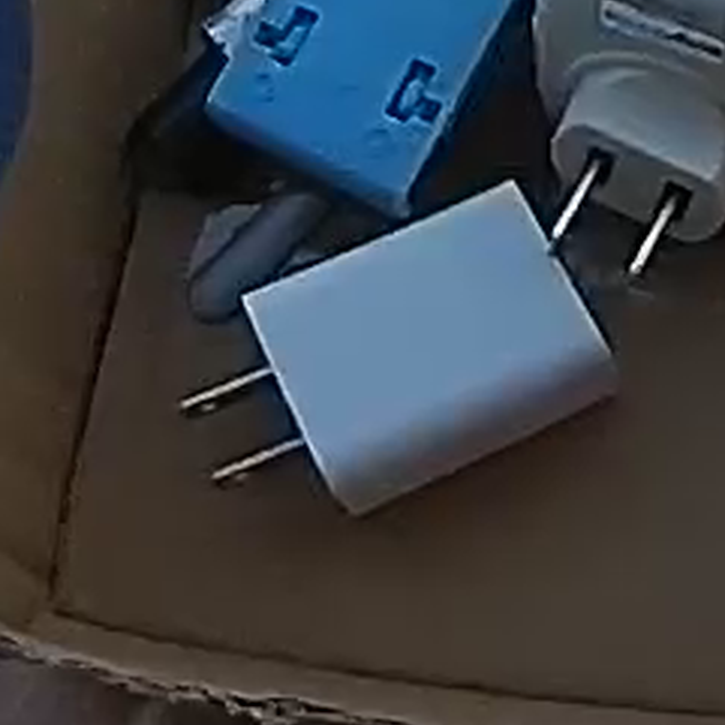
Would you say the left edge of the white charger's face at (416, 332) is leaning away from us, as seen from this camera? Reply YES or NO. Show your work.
Normal (right, down, forward): [-0.18, -0.32, -0.93]
Result: YES
